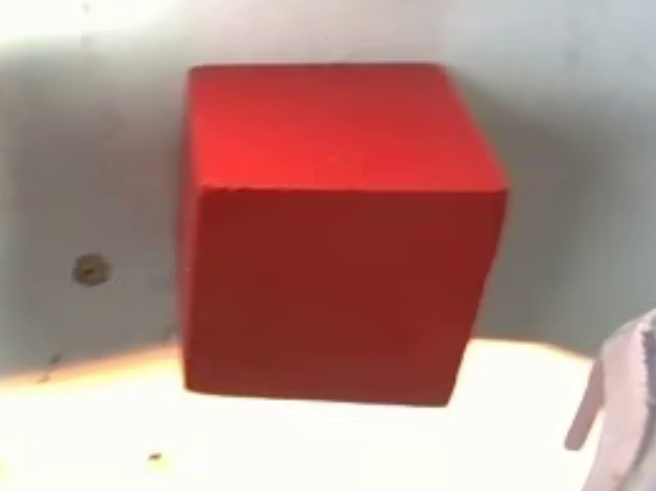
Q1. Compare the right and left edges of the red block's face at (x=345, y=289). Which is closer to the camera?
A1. Left

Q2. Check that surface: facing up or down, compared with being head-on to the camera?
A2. Down

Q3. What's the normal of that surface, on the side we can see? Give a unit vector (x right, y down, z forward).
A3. x=0.12, y=0.55, z=-0.83

